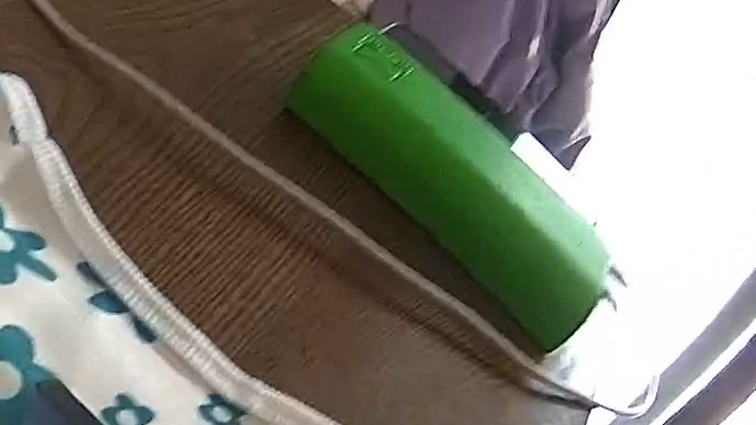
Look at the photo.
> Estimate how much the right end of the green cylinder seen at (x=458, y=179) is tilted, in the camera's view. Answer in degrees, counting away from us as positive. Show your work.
Ends: right (x=591, y=315); left (x=312, y=54)
Axis, left to right (right, down, forward): (0.75, 0.65, -0.09)
Result: -2
